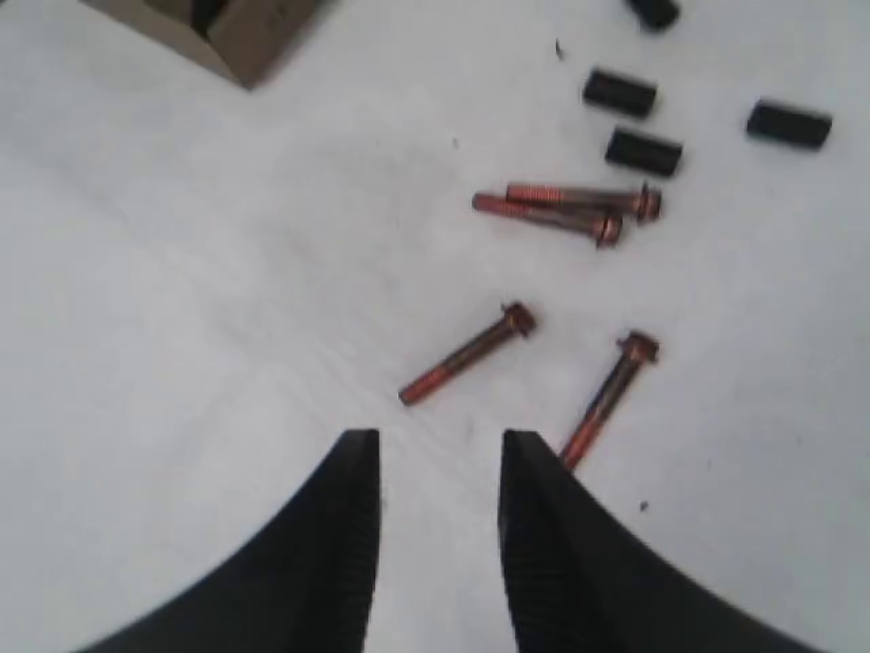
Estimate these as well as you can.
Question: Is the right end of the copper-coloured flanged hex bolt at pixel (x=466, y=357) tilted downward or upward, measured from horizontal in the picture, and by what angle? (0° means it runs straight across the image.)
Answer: 35 degrees up

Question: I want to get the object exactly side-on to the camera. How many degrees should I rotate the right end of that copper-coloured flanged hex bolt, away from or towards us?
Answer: turn it 1 degree away from us

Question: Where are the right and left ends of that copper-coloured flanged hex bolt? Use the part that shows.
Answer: (x=529, y=312) and (x=402, y=401)

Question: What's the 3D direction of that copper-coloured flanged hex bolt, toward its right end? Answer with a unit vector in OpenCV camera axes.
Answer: x=0.82, y=-0.57, z=-0.02

